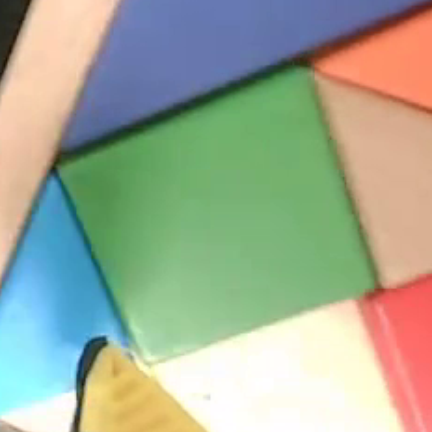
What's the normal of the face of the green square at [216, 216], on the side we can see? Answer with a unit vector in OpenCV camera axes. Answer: x=0.22, y=0.33, z=-0.92
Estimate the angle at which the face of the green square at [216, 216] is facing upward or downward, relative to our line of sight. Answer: 20 degrees downward.
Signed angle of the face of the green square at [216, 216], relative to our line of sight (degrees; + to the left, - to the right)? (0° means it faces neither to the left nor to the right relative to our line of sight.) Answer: -13
